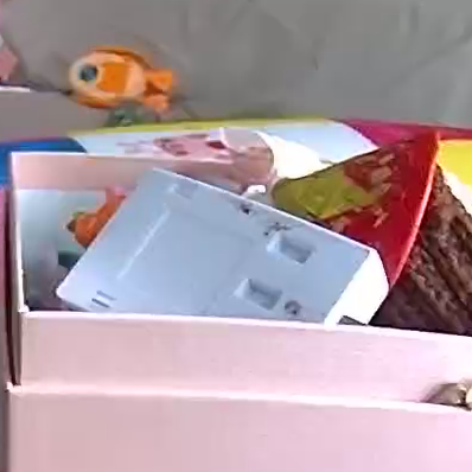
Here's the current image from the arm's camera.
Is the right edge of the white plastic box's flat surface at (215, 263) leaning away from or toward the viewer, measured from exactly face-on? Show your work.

Normal (right, down, forward): (-0.31, -0.59, -0.75)
Result: Toward the viewer

